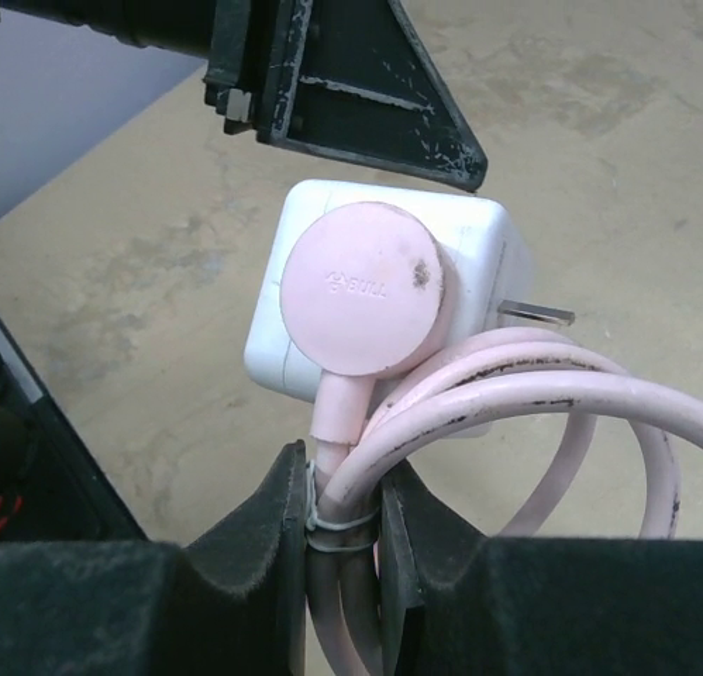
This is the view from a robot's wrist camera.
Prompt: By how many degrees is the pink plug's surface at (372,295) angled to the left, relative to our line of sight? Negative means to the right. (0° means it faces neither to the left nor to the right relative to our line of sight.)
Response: 14

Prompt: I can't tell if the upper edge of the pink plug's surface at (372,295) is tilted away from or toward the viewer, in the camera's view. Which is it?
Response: Away.

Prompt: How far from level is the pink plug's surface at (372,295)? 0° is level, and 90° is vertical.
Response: 21°.

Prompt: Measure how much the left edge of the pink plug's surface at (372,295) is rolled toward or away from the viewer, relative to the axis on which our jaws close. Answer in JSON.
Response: {"direction": "away", "degrees": 15}

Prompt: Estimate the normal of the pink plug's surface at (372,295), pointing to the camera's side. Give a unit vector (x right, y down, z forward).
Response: x=-0.27, y=-0.18, z=-0.95

